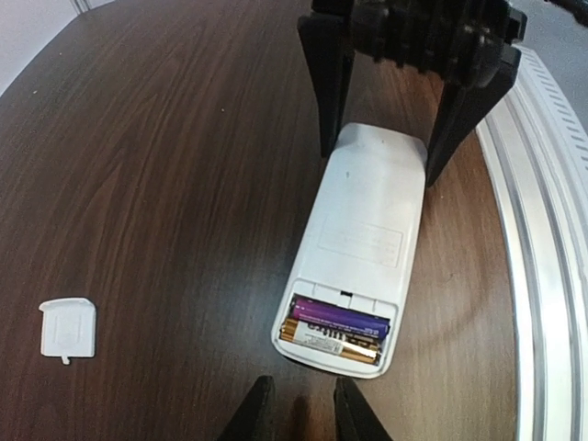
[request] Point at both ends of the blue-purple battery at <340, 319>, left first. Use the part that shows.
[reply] <291, 306> and <389, 330>
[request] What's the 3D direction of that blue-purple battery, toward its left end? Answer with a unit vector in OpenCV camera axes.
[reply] [-0.95, -0.22, 0.20]
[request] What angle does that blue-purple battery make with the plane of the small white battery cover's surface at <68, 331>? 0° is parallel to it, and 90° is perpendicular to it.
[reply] 1 deg
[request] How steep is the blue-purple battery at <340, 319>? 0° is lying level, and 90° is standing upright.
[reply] 1 deg
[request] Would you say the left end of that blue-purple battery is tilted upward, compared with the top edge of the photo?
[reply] yep
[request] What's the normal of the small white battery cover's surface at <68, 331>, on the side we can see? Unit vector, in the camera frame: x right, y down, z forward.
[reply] [-0.09, -0.46, -0.88]
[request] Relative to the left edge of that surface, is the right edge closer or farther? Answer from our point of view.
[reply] closer
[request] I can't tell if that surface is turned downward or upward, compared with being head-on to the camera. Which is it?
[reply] up
